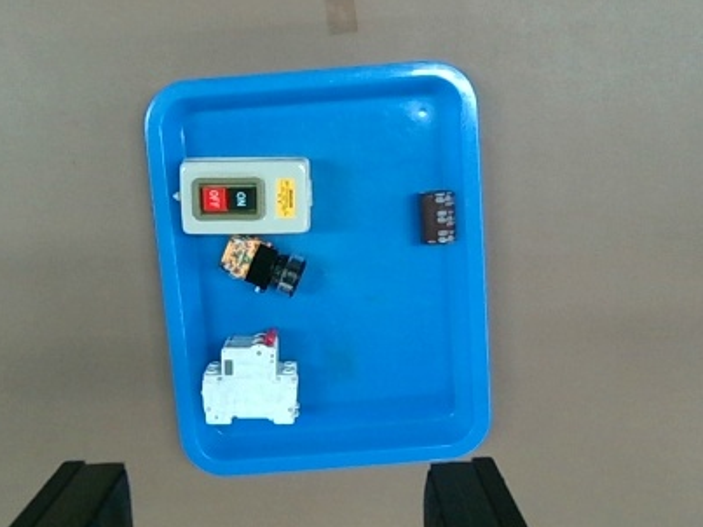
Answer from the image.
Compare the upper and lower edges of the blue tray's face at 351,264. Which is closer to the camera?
Upper.
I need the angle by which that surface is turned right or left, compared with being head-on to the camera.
Right by 3 deg.
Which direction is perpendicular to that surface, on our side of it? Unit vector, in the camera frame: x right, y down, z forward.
(0.05, 0.19, -0.98)
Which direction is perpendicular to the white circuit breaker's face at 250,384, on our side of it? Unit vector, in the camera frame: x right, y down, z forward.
(0.10, 0.16, -0.98)
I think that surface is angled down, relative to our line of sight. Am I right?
Yes.
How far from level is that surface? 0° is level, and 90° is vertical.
3 deg.
